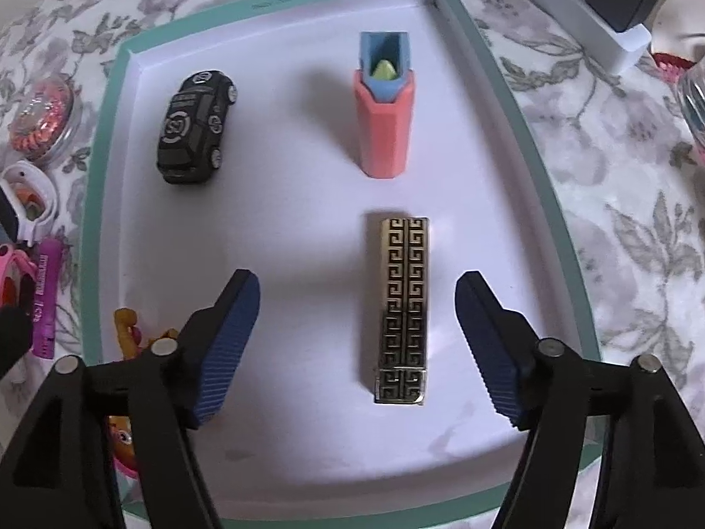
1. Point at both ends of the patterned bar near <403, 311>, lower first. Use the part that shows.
<396, 403> and <408, 217>
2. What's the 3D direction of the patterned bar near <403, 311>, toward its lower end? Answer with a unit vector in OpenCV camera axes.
[-0.08, 0.98, -0.18]
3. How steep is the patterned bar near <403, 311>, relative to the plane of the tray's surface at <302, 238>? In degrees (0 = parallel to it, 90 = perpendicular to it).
0°.
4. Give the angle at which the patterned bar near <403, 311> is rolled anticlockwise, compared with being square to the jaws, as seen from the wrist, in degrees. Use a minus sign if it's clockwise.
-6
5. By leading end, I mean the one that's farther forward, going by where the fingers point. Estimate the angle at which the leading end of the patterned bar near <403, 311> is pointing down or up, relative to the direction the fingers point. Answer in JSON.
{"direction": "up", "degrees": 51}
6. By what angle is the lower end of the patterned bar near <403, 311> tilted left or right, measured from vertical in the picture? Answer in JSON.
{"direction": "left", "degrees": 4}
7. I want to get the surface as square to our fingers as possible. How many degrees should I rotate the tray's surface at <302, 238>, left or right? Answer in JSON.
{"turn": "right", "degrees": 6}
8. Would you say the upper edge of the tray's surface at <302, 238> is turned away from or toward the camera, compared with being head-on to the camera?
Away.
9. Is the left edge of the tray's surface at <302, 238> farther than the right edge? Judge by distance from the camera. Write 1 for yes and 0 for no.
1
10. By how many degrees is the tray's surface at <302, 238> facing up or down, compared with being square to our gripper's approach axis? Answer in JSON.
{"direction": "up", "degrees": 39}
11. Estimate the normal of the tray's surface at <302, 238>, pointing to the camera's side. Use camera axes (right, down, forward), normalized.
[-0.07, -0.18, -0.98]
